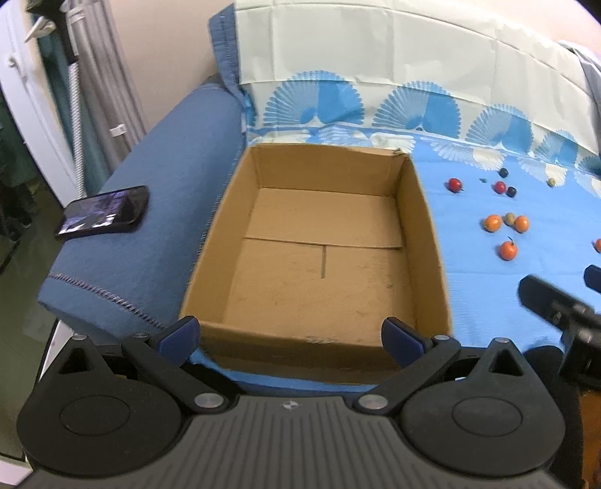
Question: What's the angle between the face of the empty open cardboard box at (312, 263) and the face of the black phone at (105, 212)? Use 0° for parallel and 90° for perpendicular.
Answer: 3°

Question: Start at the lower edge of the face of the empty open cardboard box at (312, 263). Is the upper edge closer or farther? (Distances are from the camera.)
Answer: farther

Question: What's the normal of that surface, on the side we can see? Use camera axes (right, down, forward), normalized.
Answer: (-0.03, -0.63, -0.77)

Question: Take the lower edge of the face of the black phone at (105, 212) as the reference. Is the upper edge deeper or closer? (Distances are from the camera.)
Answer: deeper

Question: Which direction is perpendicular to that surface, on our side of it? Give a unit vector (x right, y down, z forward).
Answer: (0.03, -0.63, -0.78)

